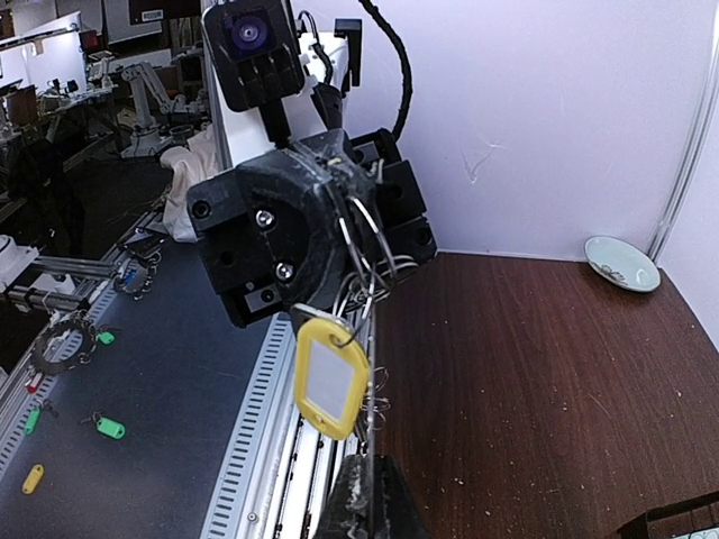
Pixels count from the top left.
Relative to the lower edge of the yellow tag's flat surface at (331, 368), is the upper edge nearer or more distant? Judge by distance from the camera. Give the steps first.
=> Normal (right, down, forward): x=-0.69, y=0.08, z=-0.72
Result: Nearer
